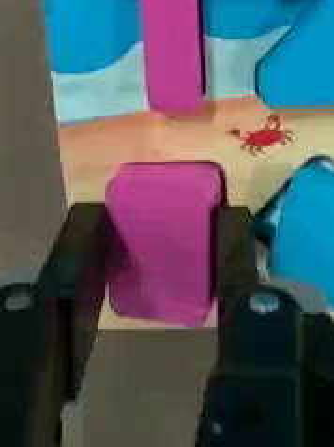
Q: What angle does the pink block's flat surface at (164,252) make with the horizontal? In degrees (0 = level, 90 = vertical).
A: 6°
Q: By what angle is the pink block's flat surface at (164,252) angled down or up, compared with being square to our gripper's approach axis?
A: Down by 3°
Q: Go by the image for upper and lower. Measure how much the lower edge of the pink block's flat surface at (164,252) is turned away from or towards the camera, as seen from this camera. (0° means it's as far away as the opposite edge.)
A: Away from the camera by 29°
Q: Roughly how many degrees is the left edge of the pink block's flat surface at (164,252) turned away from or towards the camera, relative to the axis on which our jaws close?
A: Away from the camera by 1°
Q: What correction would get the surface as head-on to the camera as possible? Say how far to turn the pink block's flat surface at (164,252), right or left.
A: Turn it right by 5°
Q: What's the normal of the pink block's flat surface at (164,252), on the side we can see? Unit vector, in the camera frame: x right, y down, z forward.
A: x=-0.07, y=0.45, z=-0.89
